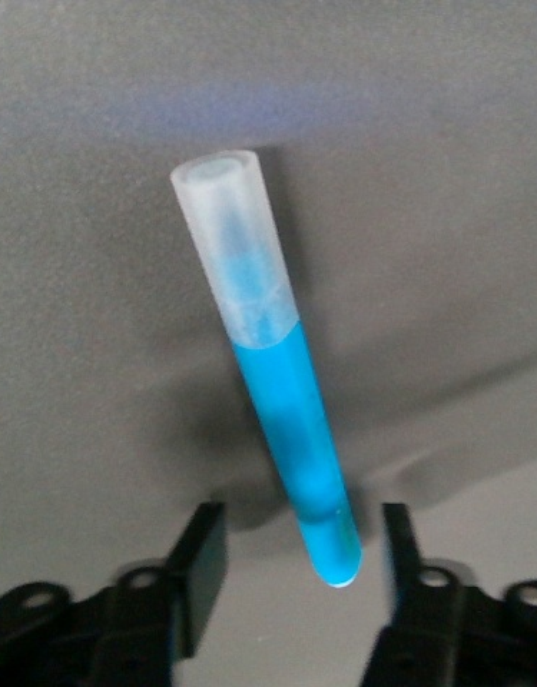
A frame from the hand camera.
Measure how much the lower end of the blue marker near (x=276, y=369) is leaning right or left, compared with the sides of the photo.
right by 17°
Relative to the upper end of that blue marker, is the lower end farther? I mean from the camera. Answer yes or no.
yes
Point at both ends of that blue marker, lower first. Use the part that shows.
(x=343, y=586) and (x=211, y=155)
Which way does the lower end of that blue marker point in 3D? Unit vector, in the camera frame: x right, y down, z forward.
(0.25, 0.81, 0.54)
